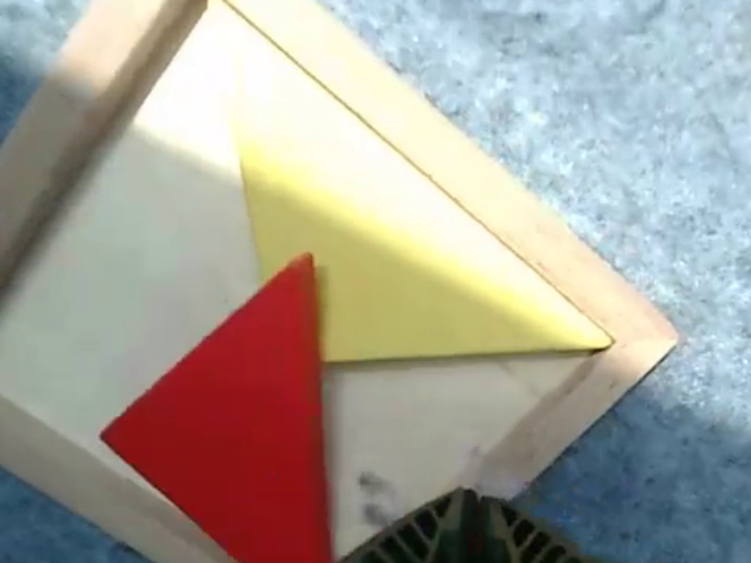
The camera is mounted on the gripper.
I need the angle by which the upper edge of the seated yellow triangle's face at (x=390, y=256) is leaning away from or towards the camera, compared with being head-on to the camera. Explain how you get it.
Normal (right, down, forward): [-0.23, 0.14, -0.96]
Result: 6° towards the camera.
